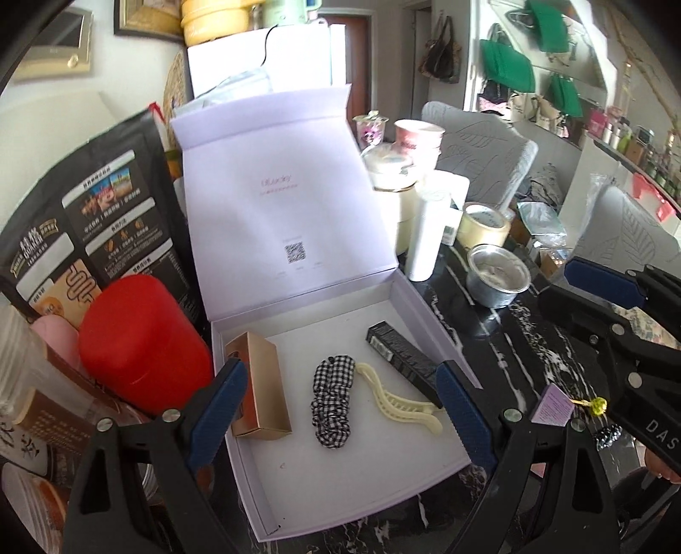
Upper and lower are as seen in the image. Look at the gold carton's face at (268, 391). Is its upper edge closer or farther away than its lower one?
Farther away
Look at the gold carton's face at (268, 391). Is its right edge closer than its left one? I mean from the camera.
Nope
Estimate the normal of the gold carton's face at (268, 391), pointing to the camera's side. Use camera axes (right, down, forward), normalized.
[0.83, -0.52, -0.19]
